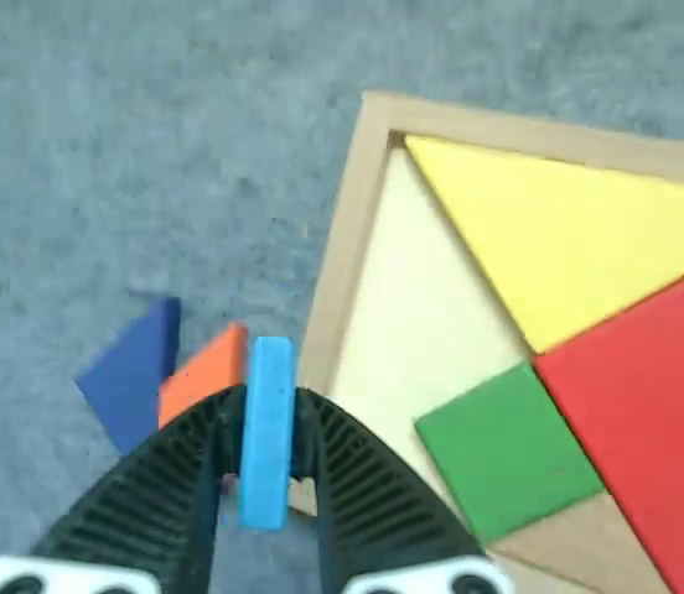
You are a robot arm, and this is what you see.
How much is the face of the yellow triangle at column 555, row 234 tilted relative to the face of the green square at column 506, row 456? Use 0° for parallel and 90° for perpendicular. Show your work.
Normal (right, down, forward): [-0.25, -0.05, -0.97]
Other normal: [-0.23, -0.04, -0.97]
Result: 1°.

